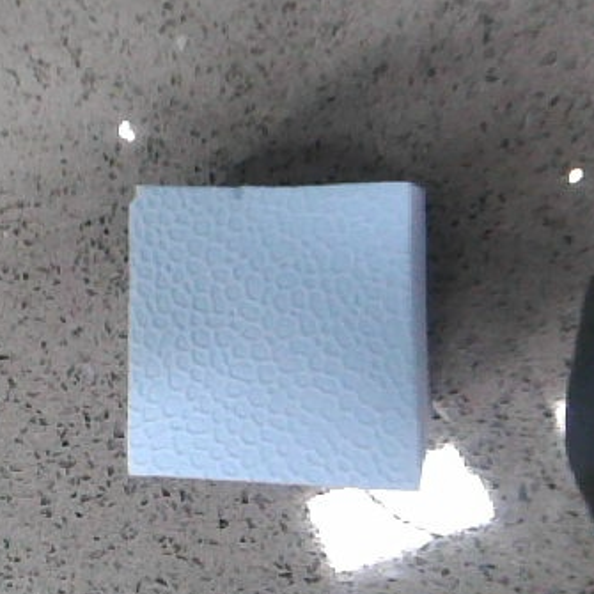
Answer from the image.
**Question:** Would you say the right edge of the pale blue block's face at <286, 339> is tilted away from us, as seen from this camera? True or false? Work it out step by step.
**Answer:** Normal (right, down, forward): [-0.19, 0.07, -0.98]
Result: False.

